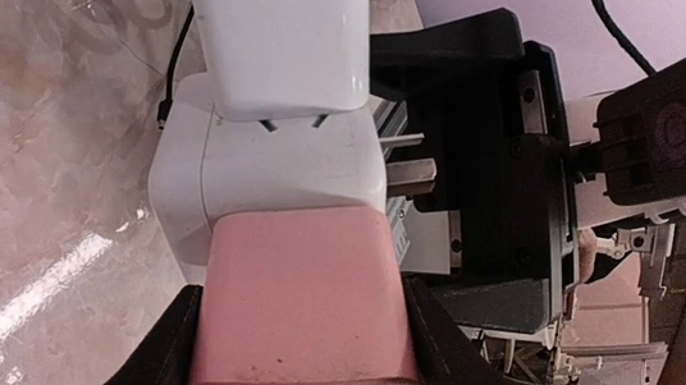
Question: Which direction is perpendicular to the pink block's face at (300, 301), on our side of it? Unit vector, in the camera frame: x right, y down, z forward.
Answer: [-0.03, -0.73, -0.68]

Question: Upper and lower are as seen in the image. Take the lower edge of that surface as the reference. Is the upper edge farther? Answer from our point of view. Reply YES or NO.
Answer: YES

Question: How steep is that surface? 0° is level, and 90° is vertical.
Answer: 70°

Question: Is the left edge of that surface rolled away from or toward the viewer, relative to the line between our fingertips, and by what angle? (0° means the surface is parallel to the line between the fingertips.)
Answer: Away by 4°

